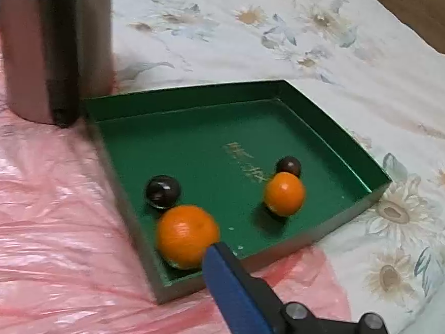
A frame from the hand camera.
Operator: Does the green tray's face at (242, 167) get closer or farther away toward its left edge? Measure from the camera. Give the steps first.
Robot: Normal (right, down, forward): (0.26, -0.73, -0.63)
Result: closer
